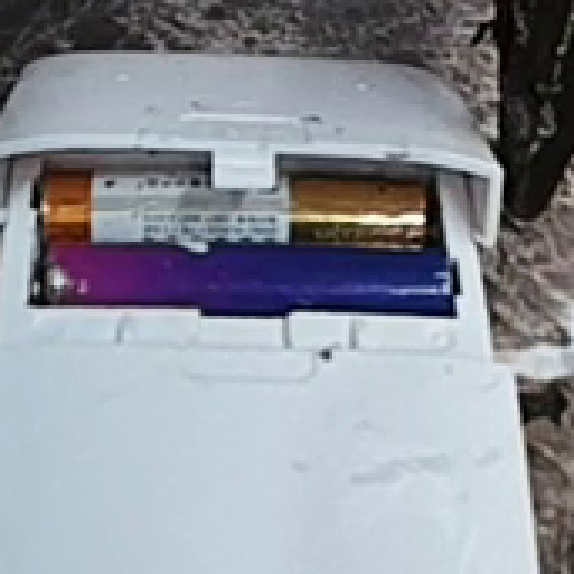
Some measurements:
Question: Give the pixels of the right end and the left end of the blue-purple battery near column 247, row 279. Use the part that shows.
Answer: column 452, row 290 and column 41, row 276

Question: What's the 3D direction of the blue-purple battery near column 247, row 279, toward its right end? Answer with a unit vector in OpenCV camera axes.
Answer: (1.00, 0.03, 0.05)

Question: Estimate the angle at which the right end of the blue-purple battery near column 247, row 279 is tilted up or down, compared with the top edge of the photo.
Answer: Down by 2°

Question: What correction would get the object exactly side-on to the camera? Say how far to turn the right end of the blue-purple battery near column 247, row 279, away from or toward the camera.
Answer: Turn it toward the camera by 1°

